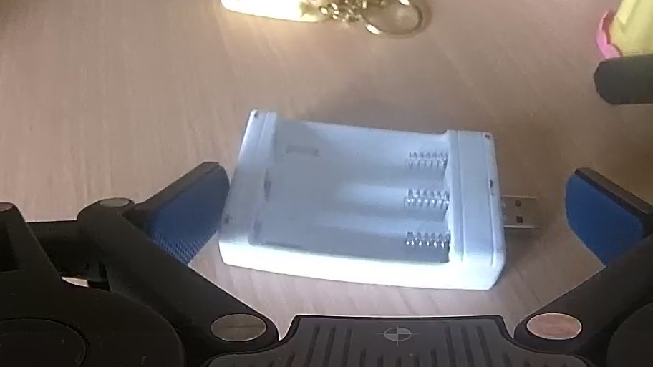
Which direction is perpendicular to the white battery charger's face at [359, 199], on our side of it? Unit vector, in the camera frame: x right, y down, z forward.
(-0.03, -0.50, -0.87)
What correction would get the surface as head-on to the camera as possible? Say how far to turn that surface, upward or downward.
turn it down by 28°
